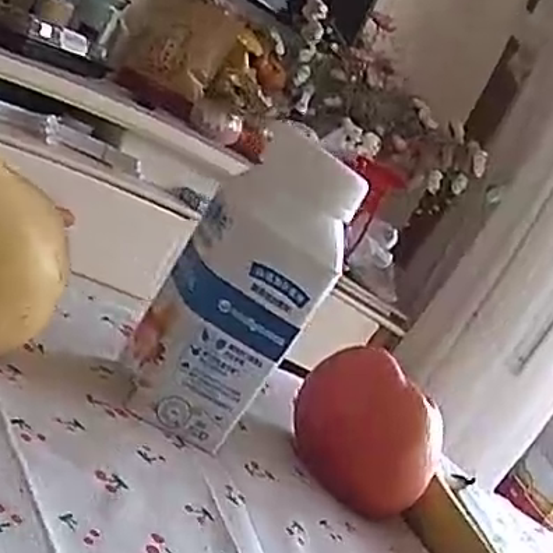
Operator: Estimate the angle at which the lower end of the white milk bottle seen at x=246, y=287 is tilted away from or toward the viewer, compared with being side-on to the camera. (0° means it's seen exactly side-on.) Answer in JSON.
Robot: {"direction": "away", "degrees": 7}
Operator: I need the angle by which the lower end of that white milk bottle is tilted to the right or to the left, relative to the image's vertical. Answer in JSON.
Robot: {"direction": "left", "degrees": 30}
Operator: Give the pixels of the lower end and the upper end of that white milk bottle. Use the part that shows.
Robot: x=160, y=430 and x=324, y=144
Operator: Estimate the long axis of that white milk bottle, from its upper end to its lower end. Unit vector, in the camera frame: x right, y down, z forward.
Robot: [-0.54, 0.84, 0.09]
